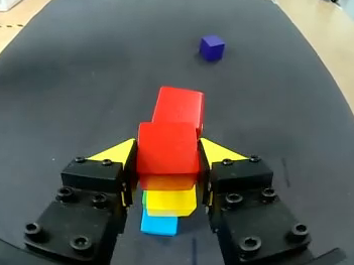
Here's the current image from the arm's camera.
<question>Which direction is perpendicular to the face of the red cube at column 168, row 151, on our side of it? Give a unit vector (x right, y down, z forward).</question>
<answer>(0.04, -0.44, -0.90)</answer>
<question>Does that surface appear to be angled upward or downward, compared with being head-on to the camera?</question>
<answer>upward</answer>
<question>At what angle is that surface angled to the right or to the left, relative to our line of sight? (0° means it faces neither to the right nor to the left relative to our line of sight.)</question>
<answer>0 degrees</answer>
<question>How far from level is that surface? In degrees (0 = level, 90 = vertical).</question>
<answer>6 degrees</answer>
